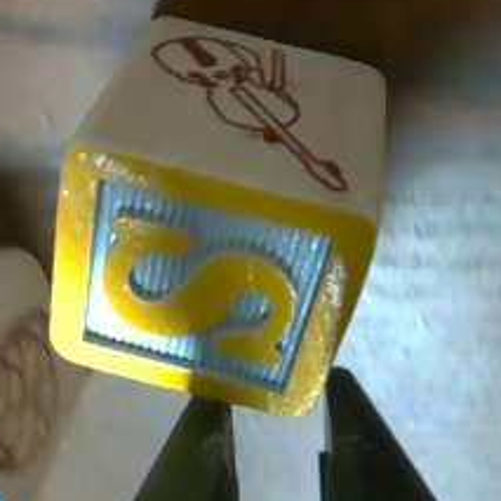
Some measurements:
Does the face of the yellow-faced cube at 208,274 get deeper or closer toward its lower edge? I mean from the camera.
Deeper.
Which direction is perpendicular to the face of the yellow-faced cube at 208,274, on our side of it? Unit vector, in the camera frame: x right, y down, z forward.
(-0.12, 0.50, -0.86)
